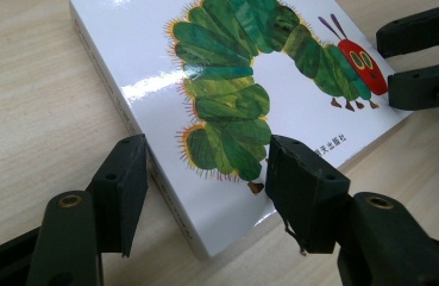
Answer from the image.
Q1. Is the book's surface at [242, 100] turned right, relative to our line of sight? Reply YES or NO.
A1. YES

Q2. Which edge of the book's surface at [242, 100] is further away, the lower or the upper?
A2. upper

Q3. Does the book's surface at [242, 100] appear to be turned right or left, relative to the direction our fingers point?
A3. right

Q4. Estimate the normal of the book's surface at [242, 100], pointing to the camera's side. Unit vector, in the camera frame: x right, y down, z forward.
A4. x=0.39, y=-0.33, z=-0.86

